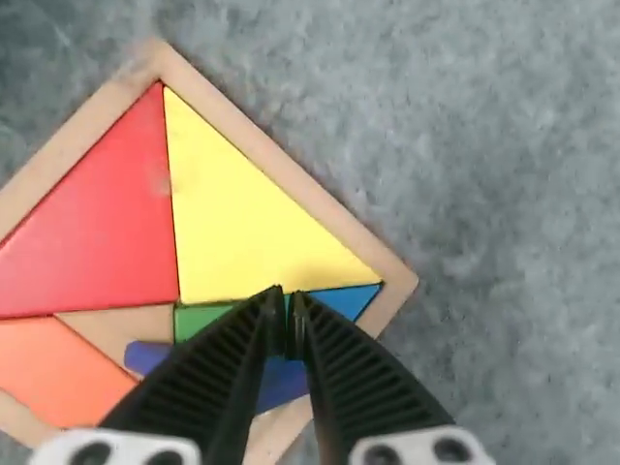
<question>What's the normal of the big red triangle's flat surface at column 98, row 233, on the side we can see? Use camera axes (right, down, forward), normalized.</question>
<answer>(0.19, 0.03, -0.98)</answer>
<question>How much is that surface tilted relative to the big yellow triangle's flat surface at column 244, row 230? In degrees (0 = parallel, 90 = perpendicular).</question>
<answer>2 degrees</answer>
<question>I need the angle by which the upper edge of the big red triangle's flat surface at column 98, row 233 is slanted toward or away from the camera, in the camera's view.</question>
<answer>toward the camera by 2 degrees</answer>
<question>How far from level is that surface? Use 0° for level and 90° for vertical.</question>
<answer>2 degrees</answer>
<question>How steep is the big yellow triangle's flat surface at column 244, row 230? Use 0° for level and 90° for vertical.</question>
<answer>1 degree</answer>
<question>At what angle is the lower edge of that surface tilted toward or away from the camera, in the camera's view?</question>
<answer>away from the camera by 2 degrees</answer>
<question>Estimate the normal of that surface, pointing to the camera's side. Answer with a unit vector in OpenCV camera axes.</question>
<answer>(0.23, 0.04, -0.97)</answer>
